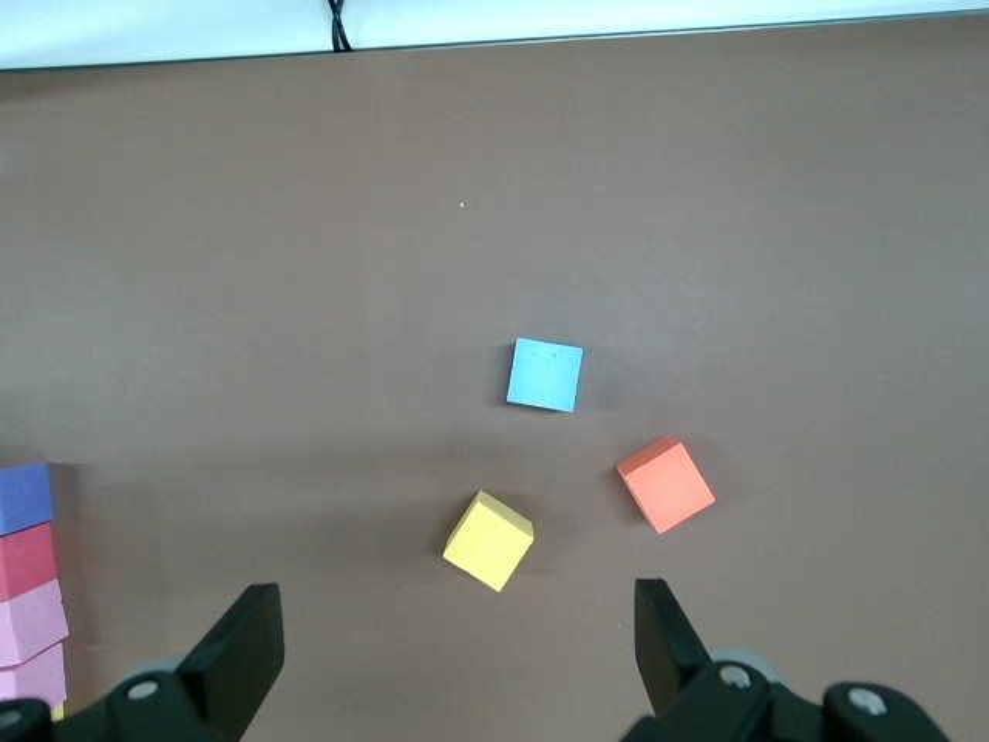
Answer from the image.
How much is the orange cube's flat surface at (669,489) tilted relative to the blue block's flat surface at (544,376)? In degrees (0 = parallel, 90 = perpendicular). 9 degrees
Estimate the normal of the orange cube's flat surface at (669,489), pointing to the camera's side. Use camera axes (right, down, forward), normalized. (-0.16, 0.03, -0.99)
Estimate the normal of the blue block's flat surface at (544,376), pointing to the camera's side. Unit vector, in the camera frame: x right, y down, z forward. (-0.01, -0.03, -1.00)
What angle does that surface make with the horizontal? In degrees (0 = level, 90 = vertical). 2 degrees
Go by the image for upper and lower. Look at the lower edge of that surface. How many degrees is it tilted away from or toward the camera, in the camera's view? 1 degree toward the camera
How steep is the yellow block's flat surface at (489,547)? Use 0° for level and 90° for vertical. 1 degree
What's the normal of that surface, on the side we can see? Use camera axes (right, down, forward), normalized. (-0.04, 0.01, -1.00)
